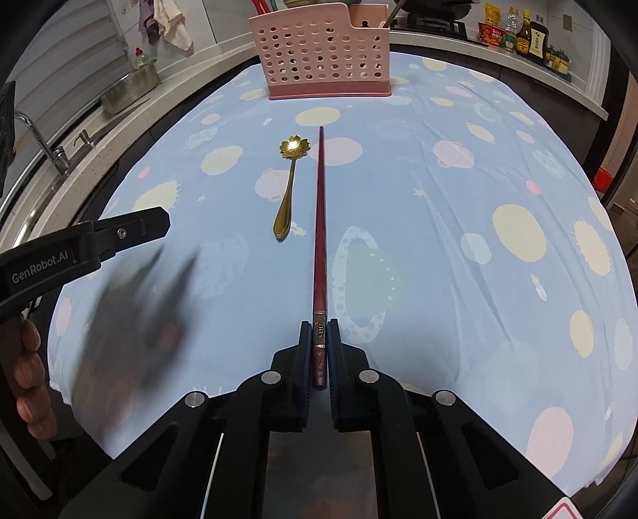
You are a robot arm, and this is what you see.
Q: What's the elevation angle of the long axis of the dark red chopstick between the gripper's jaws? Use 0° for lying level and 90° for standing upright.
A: 2°
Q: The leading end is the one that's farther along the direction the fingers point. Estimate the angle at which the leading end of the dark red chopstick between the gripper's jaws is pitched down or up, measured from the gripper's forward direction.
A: 44° up
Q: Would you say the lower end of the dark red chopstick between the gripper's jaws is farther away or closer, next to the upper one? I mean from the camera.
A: Closer
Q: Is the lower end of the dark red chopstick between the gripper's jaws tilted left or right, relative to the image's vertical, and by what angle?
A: 1° left
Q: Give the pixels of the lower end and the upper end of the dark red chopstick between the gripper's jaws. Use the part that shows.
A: (318, 389) and (321, 126)
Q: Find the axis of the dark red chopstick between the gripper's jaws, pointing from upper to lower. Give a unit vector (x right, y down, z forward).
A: x=-0.01, y=0.83, z=-0.55
